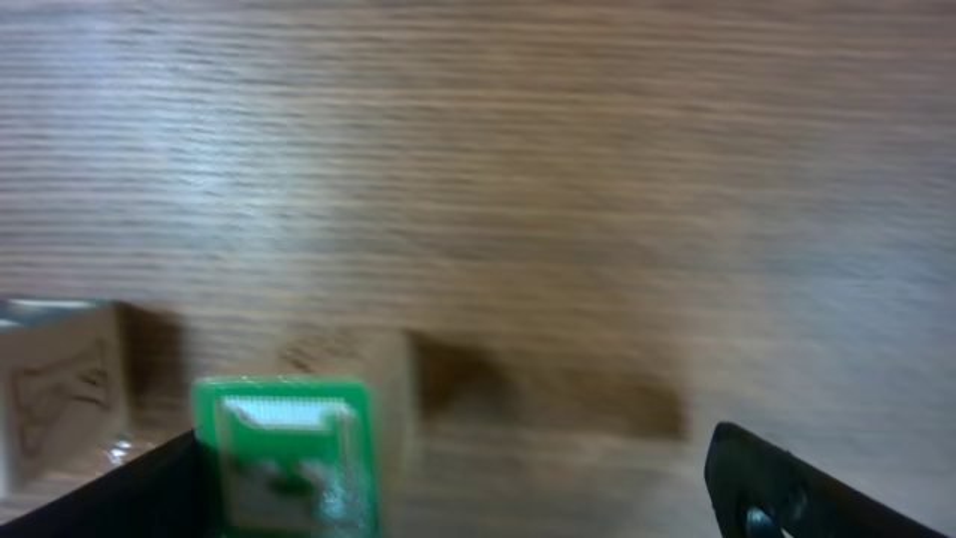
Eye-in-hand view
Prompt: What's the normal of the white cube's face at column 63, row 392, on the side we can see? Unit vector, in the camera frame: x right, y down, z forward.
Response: [1.00, 0.00, -0.08]

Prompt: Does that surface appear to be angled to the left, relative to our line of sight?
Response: No

